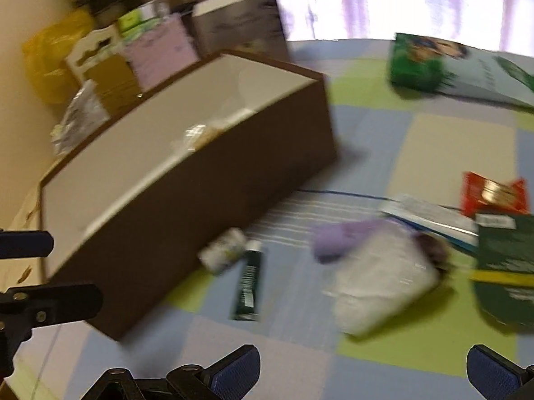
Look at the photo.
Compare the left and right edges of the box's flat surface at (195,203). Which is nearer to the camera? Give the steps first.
Normal (right, down, forward): [0.55, 0.46, -0.70]
Result: left

